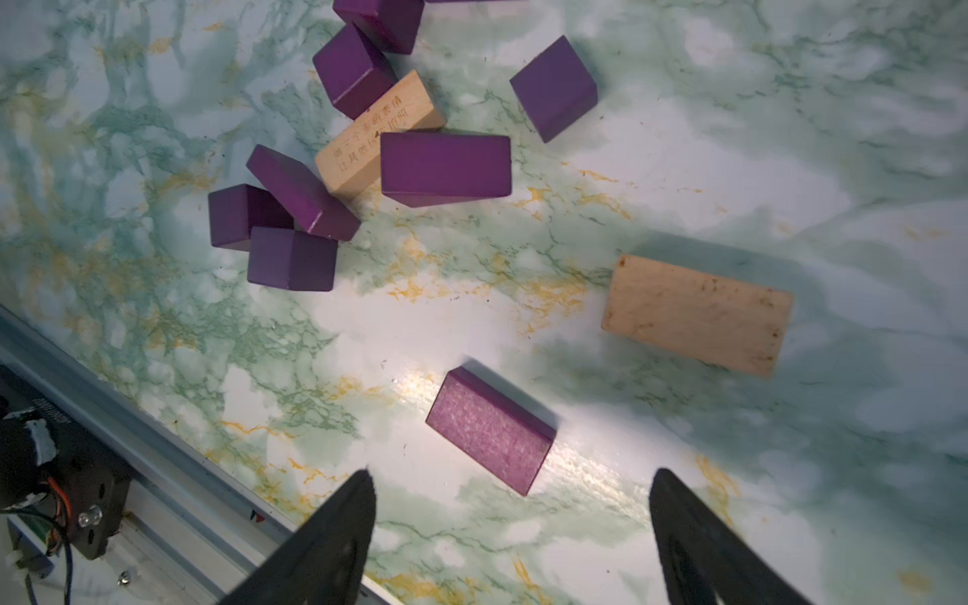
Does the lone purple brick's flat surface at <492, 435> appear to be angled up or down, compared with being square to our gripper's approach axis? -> Up.
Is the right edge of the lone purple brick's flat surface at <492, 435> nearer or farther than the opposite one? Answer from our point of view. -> Nearer.
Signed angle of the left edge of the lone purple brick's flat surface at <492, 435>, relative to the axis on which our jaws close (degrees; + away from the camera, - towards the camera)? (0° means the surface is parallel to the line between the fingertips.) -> 16
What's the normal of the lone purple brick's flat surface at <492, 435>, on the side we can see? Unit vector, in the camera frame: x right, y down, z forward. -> x=-0.33, y=-0.03, z=-0.94
